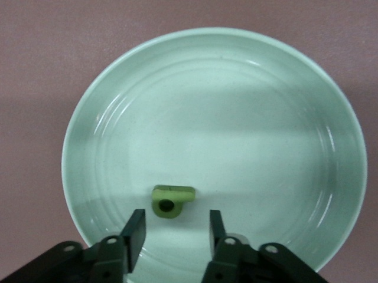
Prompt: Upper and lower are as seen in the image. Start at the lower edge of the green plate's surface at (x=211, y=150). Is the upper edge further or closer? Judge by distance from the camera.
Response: closer

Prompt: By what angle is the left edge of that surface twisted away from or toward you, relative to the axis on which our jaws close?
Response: away by 3°

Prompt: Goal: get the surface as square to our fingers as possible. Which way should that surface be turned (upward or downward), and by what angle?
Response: turn it up by 10°

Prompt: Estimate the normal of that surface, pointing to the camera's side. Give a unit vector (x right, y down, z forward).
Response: (-0.06, 0.25, -0.97)

